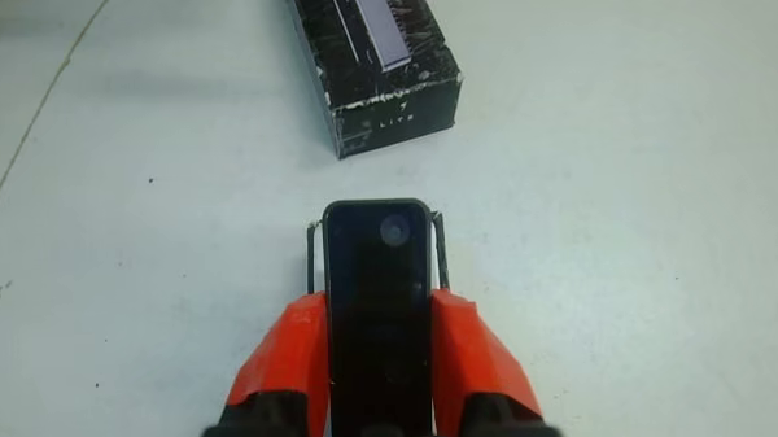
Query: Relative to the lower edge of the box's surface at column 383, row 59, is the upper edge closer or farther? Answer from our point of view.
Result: farther
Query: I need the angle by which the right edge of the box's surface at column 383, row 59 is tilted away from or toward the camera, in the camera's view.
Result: 1° toward the camera
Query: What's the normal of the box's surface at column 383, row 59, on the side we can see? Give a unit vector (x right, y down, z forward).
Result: x=0.01, y=-0.56, z=-0.83
